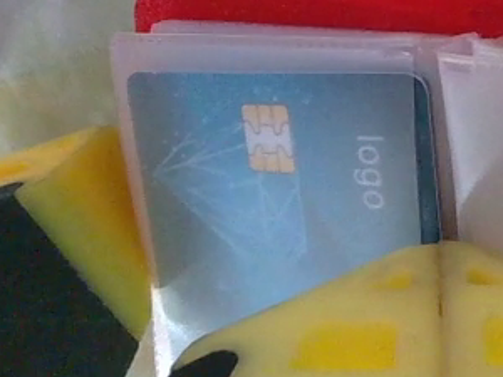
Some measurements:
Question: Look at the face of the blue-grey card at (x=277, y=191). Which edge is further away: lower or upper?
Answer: The lower edge.

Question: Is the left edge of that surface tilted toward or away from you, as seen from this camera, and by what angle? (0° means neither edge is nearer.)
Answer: Away from me by 39°.

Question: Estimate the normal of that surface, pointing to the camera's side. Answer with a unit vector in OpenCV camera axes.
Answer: [-0.60, 0.38, -0.70]

